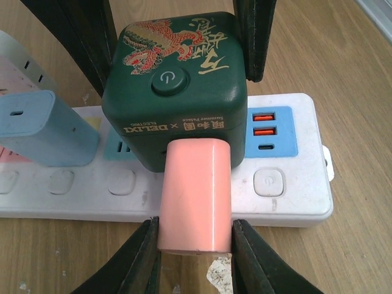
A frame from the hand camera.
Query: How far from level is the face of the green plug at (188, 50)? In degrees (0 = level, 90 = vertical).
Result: 2 degrees
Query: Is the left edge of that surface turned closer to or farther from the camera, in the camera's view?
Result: farther
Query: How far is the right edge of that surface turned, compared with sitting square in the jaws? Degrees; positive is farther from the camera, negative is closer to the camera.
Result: -8
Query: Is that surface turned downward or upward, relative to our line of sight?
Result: up
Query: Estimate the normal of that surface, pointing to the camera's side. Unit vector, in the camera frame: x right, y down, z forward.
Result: (-0.15, -0.45, -0.88)
